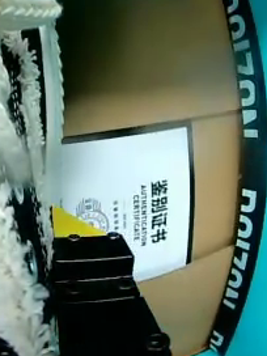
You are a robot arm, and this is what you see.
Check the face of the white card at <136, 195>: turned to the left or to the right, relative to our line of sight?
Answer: Right.
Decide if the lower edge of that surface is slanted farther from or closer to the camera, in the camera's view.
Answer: Farther.
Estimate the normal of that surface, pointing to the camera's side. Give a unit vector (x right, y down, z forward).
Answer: [0.37, 0.20, -0.91]
